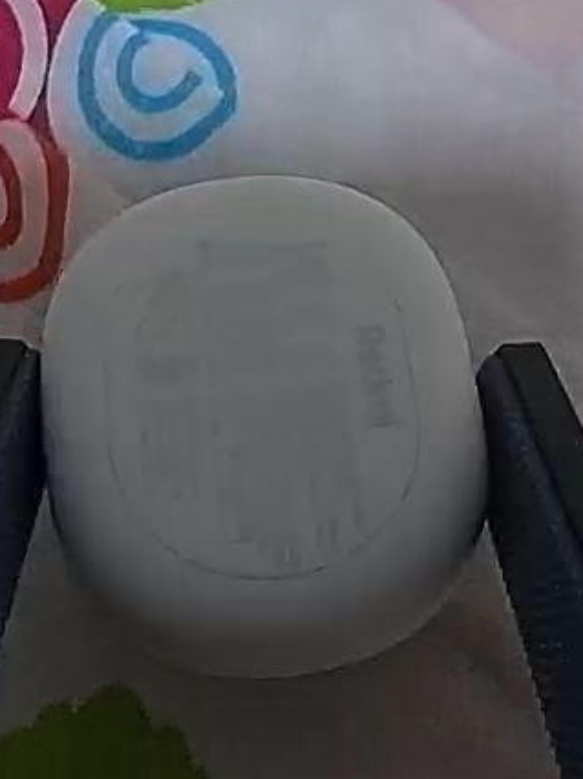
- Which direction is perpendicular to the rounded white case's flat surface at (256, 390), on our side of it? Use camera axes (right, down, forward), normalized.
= x=-0.02, y=-0.31, z=-0.95
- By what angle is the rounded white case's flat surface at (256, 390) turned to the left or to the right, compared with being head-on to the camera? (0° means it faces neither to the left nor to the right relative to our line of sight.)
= 3° left.
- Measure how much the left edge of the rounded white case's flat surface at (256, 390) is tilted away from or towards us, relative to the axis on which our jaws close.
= 3° away.
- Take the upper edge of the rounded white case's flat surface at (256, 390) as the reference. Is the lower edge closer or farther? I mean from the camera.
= Closer.
